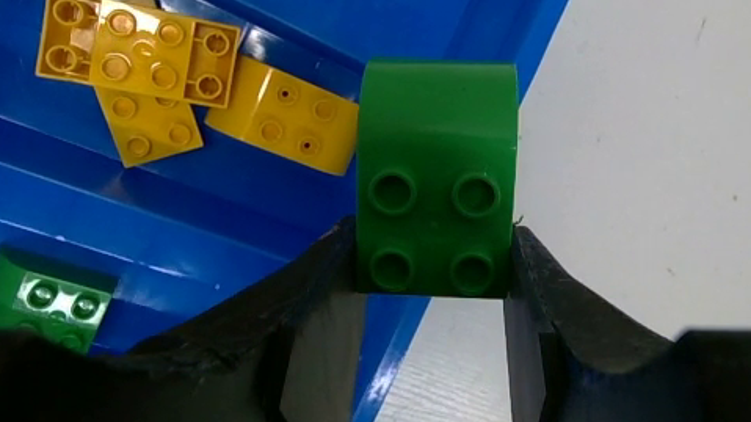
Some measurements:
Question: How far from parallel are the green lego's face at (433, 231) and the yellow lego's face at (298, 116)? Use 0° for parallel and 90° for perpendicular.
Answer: 18 degrees

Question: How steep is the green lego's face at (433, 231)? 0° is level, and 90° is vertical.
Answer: 21 degrees

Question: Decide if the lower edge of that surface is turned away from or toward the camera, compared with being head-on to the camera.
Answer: Away from the camera

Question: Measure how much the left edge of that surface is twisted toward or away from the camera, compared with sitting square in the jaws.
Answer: Toward the camera by 2 degrees

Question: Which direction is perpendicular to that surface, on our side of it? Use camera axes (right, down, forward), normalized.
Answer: [-0.11, 0.32, -0.94]

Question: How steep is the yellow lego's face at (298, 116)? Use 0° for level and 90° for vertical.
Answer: 4 degrees

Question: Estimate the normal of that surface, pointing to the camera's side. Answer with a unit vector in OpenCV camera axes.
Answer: [0.20, 0.22, -0.96]

